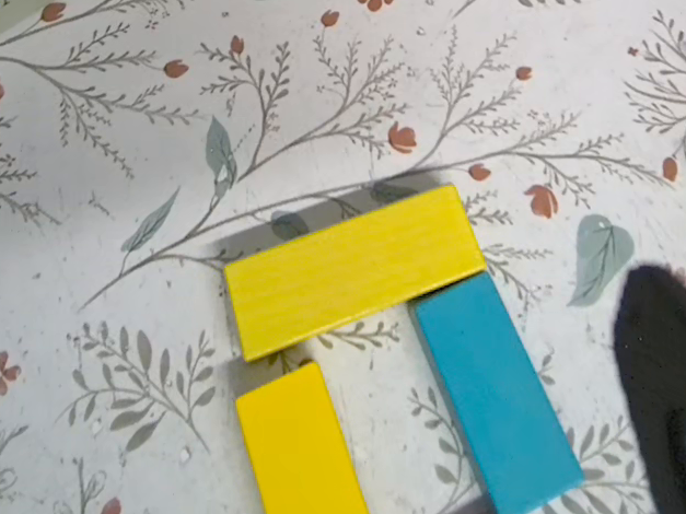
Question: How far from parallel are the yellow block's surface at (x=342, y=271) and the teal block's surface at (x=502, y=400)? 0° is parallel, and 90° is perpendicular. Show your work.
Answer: Normal (right, down, forward): x=0.07, y=-0.11, z=-0.99
Other normal: x=0.06, y=-0.13, z=-0.99
Result: 1°

